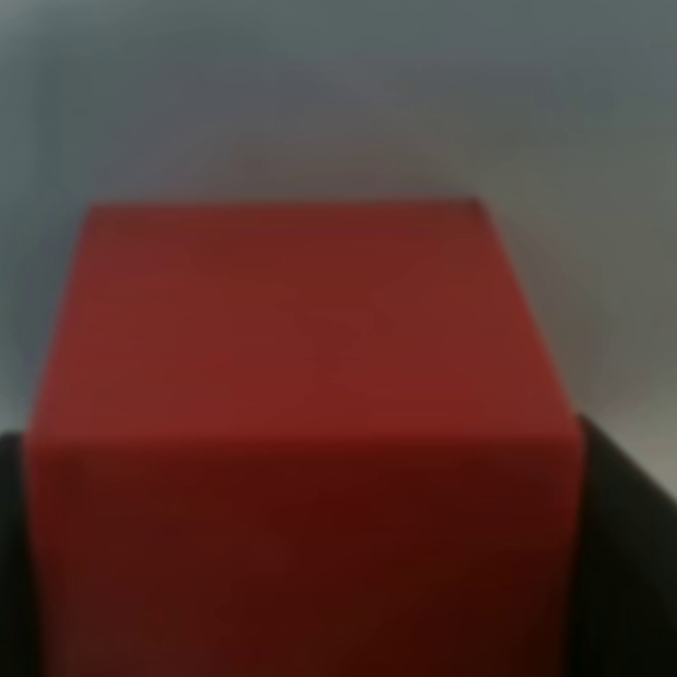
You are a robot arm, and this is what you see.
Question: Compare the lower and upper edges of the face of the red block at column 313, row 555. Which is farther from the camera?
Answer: Lower

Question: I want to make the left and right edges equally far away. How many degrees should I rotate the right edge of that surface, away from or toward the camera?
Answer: Turn it toward the camera by 6°

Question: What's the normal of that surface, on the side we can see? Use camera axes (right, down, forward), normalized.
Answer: x=0.11, y=0.43, z=-0.89

